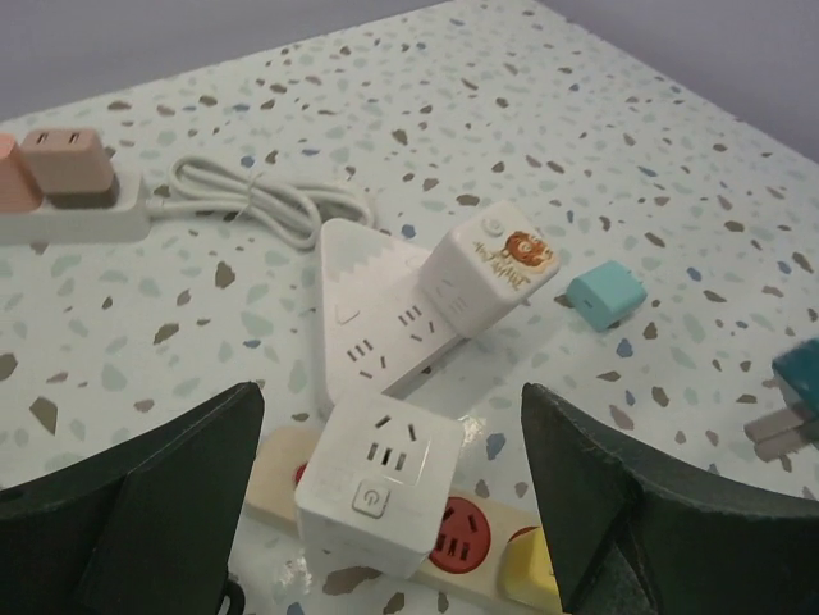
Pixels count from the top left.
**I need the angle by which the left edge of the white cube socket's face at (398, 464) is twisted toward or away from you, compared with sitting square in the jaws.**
Toward by 7°.

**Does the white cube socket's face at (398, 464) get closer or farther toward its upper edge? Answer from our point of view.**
Farther.

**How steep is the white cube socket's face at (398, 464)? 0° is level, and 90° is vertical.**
1°.

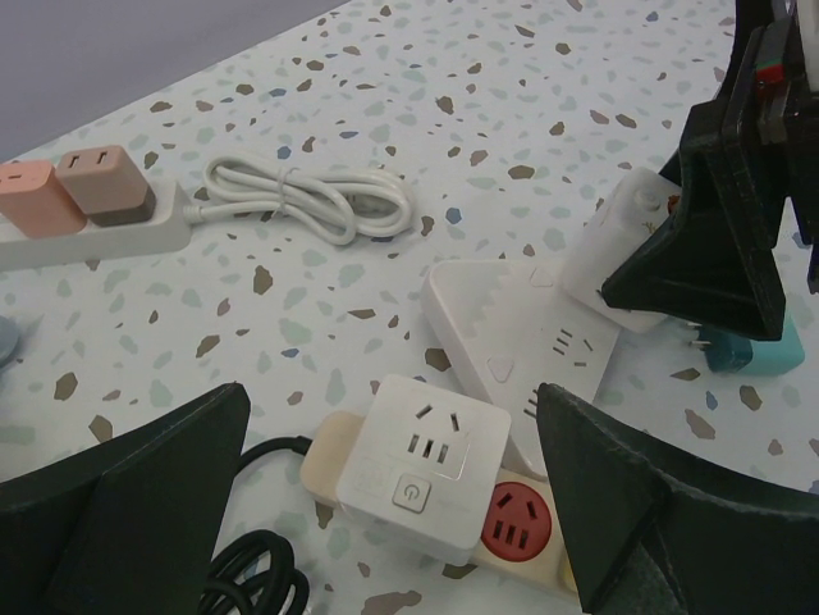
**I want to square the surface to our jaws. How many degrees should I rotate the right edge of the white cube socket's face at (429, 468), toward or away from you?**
Turn it away from me by 2°.

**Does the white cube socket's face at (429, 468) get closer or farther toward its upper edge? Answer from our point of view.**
Farther.

